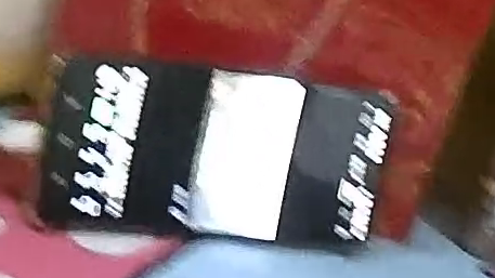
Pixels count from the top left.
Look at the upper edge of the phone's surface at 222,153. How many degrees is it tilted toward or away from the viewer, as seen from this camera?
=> 0°
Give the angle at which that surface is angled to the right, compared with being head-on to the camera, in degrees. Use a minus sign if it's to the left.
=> 2
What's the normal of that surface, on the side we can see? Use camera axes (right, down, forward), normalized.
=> [0.07, -0.02, -1.00]
